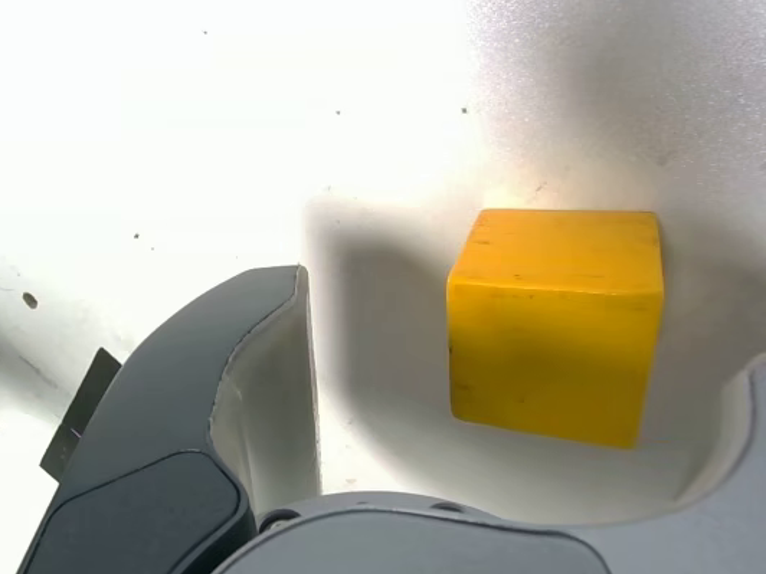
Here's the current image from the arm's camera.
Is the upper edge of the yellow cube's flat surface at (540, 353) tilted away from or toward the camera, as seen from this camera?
toward
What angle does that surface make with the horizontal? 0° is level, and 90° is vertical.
1°
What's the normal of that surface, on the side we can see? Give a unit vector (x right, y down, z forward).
(-0.31, 0.46, -0.83)
